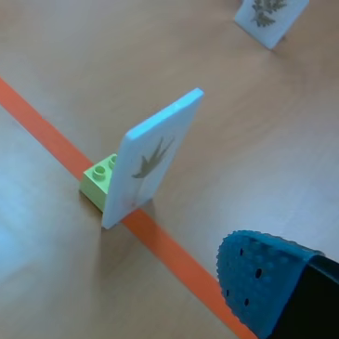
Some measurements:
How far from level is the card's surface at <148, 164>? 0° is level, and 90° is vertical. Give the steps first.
Normal (right, down, forward): (0.73, 0.62, -0.28)
Up: (0.38, -0.58, -0.72)
Result: 83°

